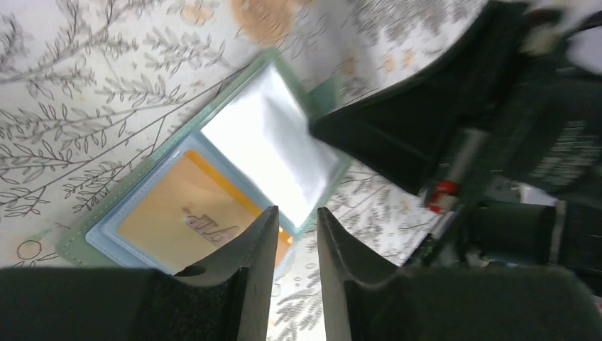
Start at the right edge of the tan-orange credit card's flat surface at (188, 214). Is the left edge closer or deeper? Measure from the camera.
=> closer
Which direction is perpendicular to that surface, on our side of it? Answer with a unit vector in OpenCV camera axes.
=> x=0.55, y=0.00, z=-0.84
